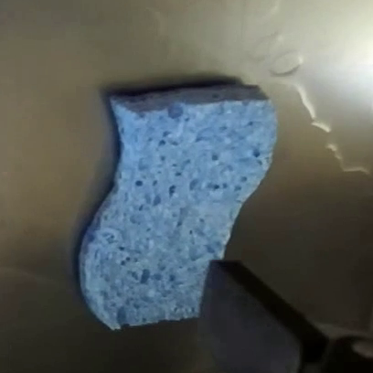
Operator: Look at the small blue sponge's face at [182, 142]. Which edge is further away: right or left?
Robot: right
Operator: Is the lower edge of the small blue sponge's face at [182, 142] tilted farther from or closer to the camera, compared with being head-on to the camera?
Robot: farther
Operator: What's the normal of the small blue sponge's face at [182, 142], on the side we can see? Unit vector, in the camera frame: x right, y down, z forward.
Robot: [0.47, 0.45, -0.76]
